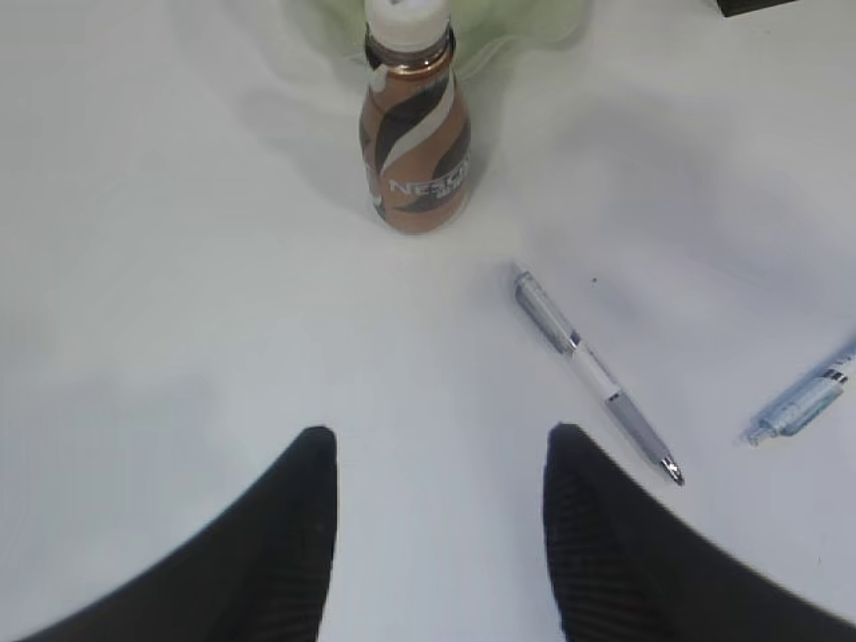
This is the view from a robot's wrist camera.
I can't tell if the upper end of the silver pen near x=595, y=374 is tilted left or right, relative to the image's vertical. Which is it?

left

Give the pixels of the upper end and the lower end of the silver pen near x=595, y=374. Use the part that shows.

x=514, y=277 and x=685, y=482

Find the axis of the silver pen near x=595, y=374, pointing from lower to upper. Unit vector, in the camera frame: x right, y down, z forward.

[-0.59, -0.77, 0.23]

